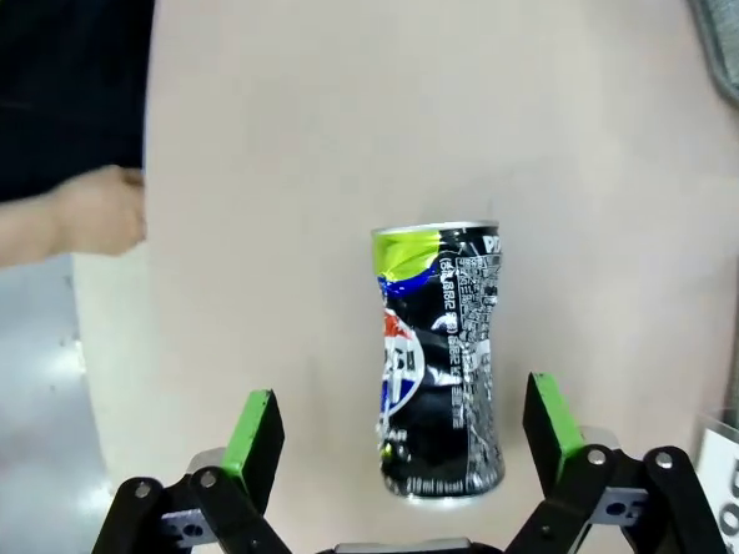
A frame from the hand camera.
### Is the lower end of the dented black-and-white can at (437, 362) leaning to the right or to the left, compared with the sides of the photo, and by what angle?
1 degree to the right.

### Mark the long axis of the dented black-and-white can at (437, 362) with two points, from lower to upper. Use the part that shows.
(437, 501) and (432, 223)

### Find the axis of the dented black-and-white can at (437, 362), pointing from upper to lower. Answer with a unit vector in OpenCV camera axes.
(0.05, 1.00, 0.05)

